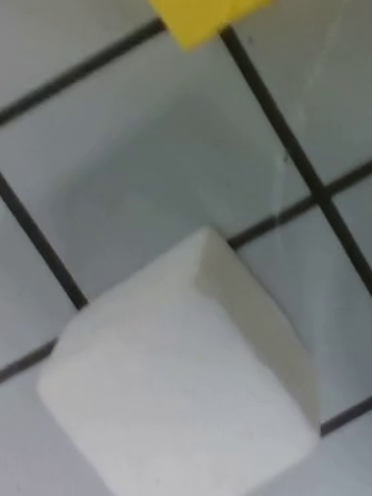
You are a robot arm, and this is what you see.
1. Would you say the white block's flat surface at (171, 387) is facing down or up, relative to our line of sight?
down
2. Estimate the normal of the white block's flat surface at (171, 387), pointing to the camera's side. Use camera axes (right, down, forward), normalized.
[-0.09, 0.26, -0.96]
